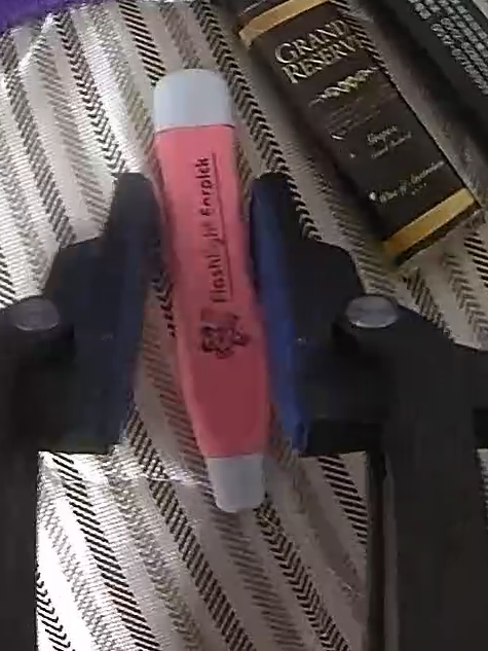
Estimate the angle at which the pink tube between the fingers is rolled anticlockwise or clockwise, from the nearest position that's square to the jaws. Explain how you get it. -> Ends: upper (x=190, y=69); lower (x=241, y=512)
Axis, lower to upper (right, down, forward): x=-0.12, y=-0.99, z=0.01
Fingers: x=-0.07, y=-0.67, z=0.74
Result: 8 degrees anticlockwise
